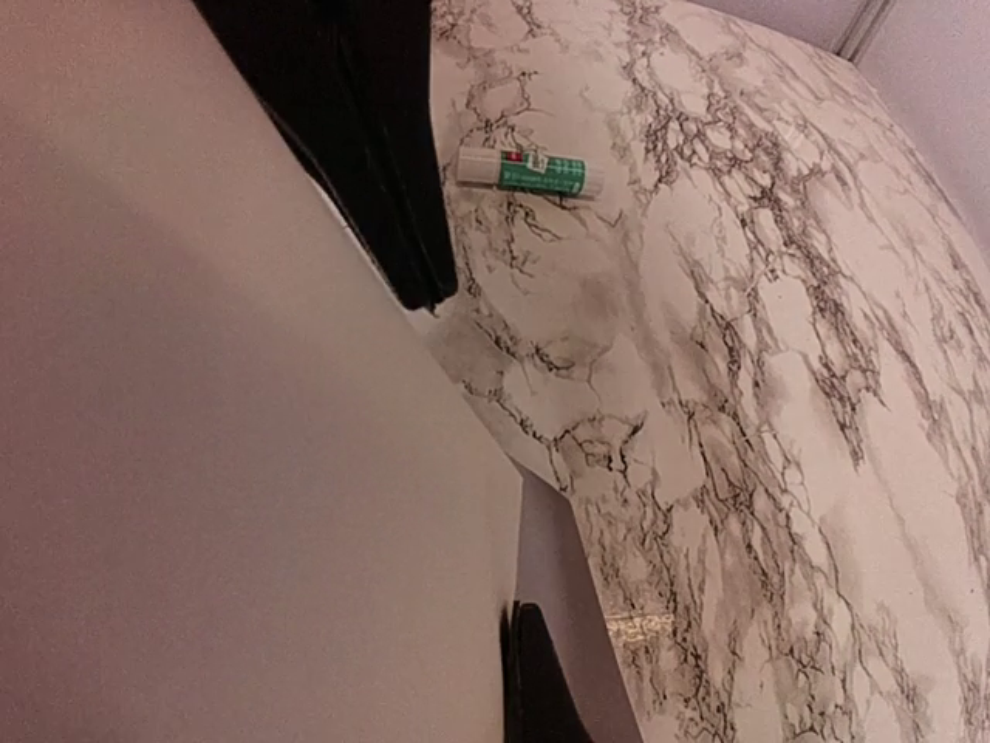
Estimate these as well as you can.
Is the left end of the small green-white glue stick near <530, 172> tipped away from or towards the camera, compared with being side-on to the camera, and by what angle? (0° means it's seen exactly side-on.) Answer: 10 degrees towards the camera.
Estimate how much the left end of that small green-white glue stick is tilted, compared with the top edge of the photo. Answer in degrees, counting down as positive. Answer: -6
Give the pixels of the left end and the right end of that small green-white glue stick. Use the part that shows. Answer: <457, 166> and <603, 180>
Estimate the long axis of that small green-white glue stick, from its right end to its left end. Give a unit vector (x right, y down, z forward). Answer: x=-0.99, y=-0.04, z=-0.14
